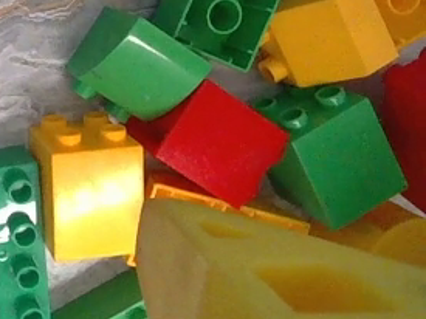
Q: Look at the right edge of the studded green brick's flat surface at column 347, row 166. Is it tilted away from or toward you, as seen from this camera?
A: away
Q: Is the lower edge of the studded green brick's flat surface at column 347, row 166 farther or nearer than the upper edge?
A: farther
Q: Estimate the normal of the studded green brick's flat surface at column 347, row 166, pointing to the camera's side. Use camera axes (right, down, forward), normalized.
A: (0.47, 0.32, -0.82)
